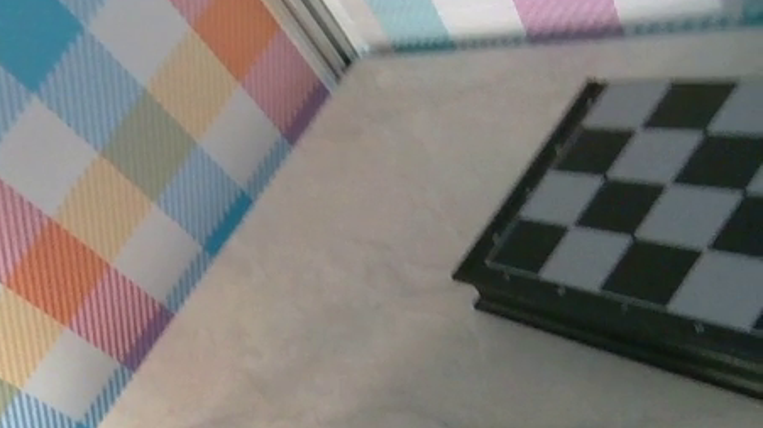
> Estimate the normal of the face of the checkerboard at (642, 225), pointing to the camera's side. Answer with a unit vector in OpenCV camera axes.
(-0.49, -0.61, -0.63)
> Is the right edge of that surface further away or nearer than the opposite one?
nearer
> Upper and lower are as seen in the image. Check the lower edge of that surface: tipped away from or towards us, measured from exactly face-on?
towards
